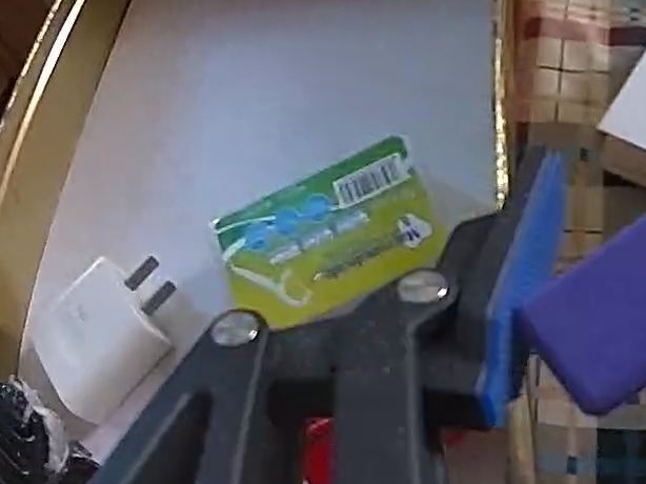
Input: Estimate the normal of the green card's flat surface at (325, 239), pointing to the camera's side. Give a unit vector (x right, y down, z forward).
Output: x=-0.37, y=-0.35, z=-0.86
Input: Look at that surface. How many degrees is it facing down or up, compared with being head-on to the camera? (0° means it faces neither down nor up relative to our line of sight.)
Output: up by 23 degrees
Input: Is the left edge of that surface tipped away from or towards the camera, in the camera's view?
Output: away
